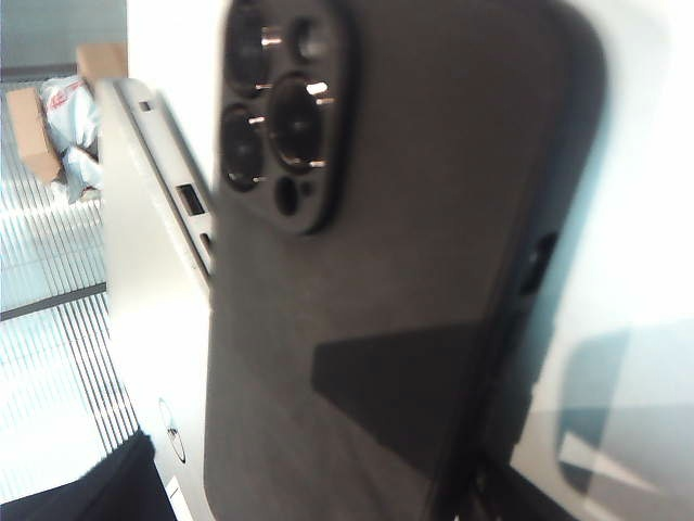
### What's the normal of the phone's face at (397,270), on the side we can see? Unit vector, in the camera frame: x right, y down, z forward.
x=-0.74, y=0.20, z=-0.64

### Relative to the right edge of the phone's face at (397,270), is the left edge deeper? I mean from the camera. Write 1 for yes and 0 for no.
1

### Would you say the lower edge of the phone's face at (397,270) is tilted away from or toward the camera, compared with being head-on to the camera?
Away.

